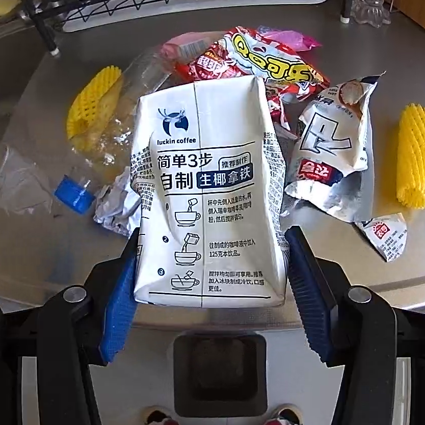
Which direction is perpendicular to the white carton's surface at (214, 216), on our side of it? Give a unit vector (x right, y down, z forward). (-0.14, -0.17, -0.98)
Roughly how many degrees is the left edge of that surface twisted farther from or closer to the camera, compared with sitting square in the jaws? Farther by 8 degrees.
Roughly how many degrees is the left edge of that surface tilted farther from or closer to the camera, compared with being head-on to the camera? Farther by 8 degrees.
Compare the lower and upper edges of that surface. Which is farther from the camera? Upper.
